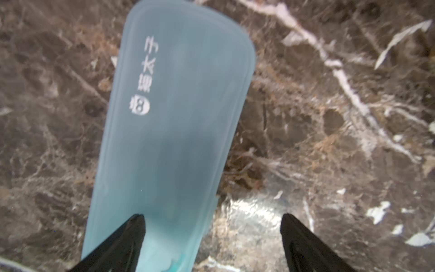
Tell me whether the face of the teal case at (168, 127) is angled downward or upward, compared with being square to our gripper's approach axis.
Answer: upward
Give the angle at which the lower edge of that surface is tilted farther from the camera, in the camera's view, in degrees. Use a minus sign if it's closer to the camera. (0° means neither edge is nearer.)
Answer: 8
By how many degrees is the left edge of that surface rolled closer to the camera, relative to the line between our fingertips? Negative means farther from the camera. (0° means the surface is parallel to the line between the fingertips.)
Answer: 2
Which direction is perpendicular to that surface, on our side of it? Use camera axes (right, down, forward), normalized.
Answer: (0.06, 0.18, -0.98)
